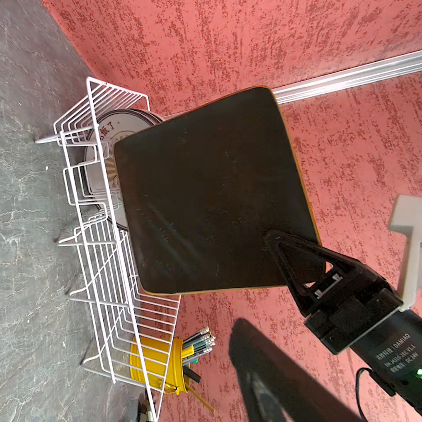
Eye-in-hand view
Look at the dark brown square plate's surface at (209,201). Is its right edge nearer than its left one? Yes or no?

Yes

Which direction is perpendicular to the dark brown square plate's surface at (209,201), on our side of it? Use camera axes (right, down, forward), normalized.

[-0.19, 0.10, -0.98]

